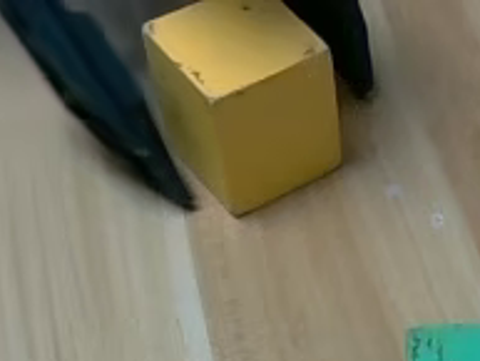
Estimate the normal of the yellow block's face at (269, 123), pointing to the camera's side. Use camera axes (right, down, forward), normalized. (0.46, 0.48, -0.74)
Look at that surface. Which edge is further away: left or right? right
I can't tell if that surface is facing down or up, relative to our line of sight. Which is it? down
